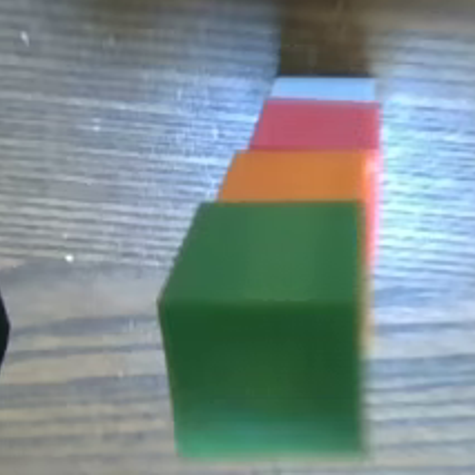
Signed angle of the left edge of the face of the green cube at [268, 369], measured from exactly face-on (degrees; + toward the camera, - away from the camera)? -8
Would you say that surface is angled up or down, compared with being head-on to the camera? down
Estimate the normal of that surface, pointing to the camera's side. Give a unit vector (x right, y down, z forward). x=-0.16, y=0.42, z=-0.89
